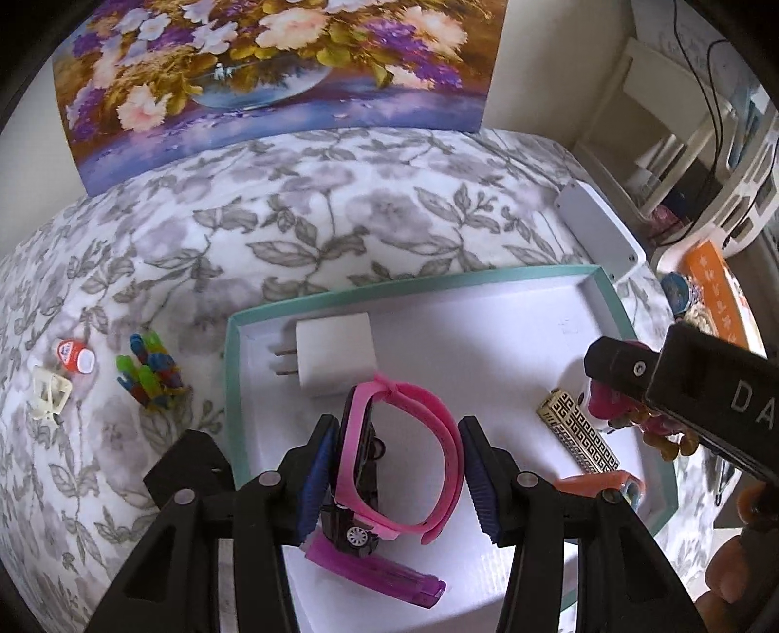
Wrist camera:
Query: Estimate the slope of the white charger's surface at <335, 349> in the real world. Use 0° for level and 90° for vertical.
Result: 1°
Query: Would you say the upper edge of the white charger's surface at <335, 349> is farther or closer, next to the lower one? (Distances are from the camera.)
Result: farther
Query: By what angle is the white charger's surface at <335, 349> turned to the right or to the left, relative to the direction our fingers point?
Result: right by 8°
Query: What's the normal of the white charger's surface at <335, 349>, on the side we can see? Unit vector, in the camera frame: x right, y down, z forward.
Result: [0.11, -0.45, -0.89]
